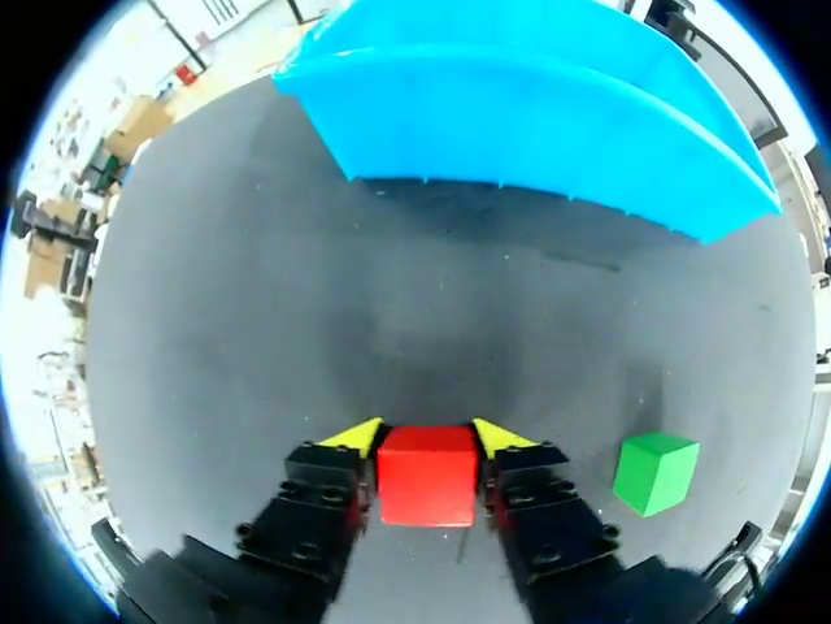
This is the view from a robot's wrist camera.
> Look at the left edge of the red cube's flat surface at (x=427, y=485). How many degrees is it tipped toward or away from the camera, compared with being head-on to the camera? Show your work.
Normal (right, down, forward): x=-0.14, y=-0.18, z=-0.97
Result: 6° away from the camera.
